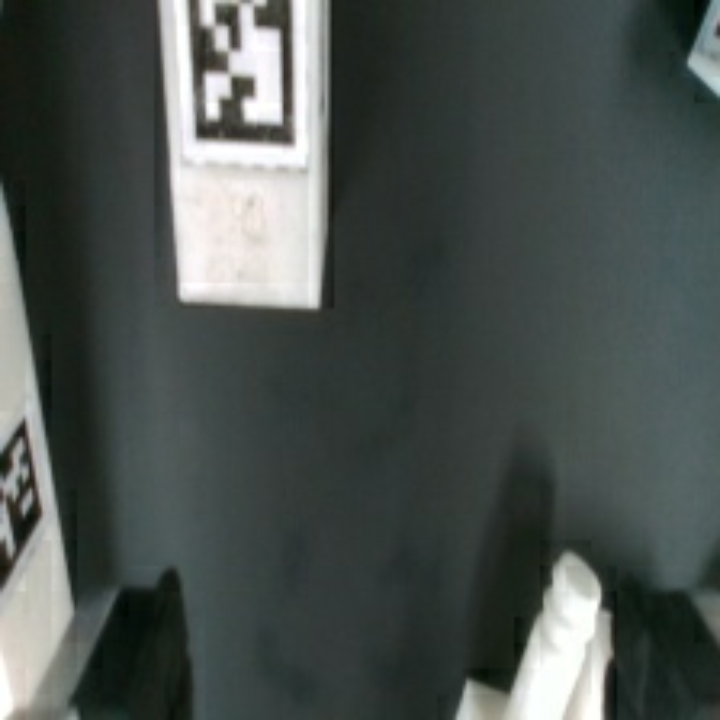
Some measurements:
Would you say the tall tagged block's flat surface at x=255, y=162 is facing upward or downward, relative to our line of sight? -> Down.
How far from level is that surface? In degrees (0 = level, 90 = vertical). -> 1°.
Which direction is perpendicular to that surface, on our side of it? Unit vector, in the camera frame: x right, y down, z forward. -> [0.00, 0.44, -0.90]
